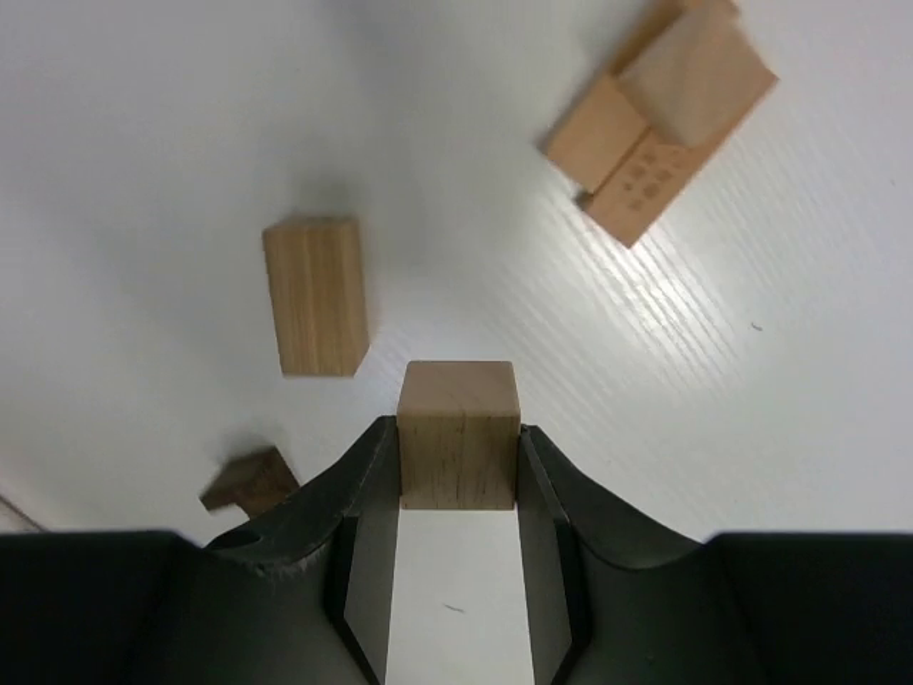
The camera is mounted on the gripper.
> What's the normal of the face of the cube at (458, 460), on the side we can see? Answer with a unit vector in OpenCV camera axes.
[-0.02, 0.40, -0.92]
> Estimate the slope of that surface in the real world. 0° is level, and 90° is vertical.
3 deg
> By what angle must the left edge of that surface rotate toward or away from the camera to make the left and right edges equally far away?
turn it toward the camera by 1 deg
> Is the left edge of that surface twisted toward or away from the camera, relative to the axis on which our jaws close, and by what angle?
away from the camera by 1 deg
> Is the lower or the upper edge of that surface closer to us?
the upper edge
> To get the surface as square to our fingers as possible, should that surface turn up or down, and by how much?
turn it down by 25 deg
